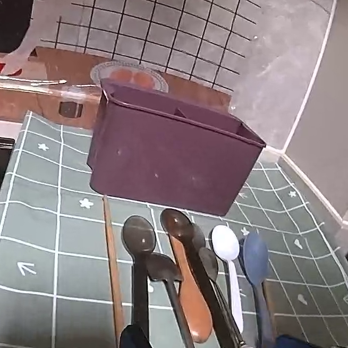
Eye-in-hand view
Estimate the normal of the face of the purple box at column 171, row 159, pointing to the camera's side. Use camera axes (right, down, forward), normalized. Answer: (0.26, 0.53, -0.81)
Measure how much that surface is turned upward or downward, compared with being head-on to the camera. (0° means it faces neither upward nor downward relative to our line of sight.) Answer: Downward by 30 degrees
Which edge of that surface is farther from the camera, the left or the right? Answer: The right edge
